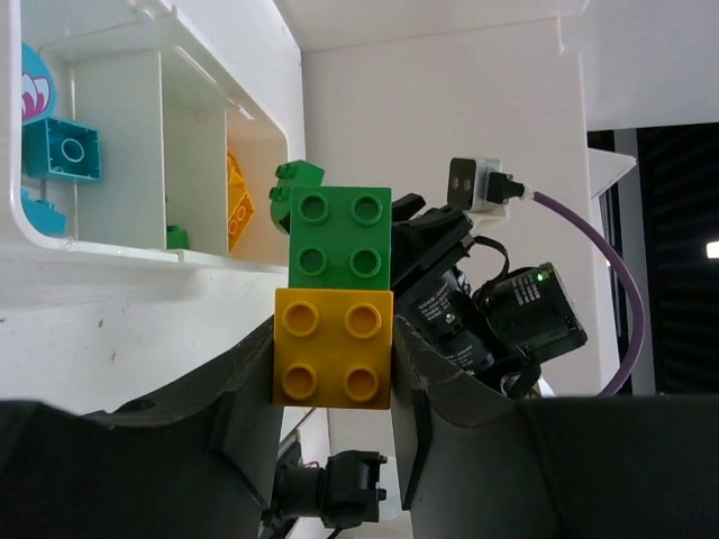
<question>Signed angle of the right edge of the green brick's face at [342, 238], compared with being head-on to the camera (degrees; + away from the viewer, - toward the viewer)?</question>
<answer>-3</answer>
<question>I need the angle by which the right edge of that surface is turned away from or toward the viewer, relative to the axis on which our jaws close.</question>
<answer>0°.</answer>
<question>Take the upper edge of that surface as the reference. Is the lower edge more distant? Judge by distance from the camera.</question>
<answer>Nope.</answer>
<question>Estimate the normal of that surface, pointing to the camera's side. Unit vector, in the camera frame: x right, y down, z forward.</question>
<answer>x=-0.01, y=-0.08, z=-1.00</answer>
